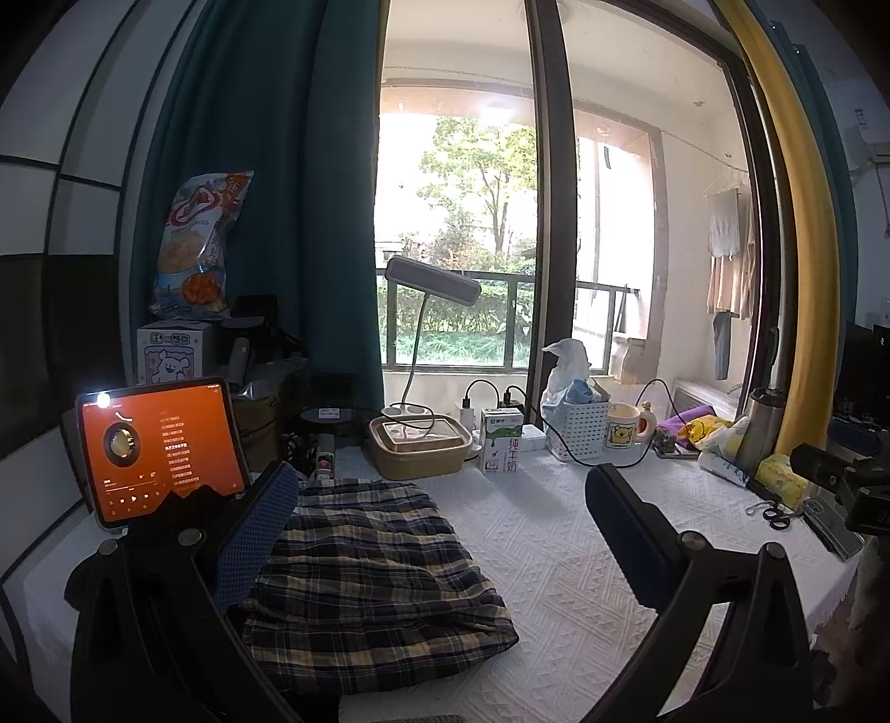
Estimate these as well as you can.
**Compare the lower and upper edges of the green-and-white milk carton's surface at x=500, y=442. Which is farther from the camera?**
Lower

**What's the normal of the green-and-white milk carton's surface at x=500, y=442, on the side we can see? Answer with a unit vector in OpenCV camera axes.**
x=0.02, y=0.19, z=-0.98

